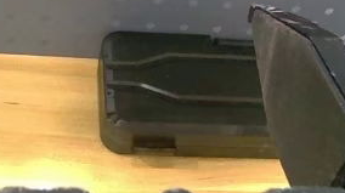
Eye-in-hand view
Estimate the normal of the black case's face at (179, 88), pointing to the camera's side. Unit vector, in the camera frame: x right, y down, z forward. x=0.24, y=-0.54, z=-0.81
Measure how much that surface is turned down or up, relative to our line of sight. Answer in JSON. {"direction": "up", "degrees": 35}
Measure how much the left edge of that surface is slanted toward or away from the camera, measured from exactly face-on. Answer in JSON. {"direction": "toward", "degrees": 17}
